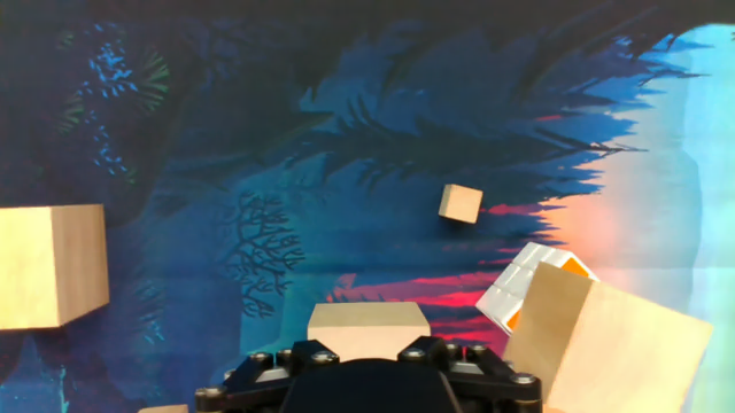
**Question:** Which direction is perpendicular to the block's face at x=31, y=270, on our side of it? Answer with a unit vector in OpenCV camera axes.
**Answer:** (0.09, 0.03, -1.00)

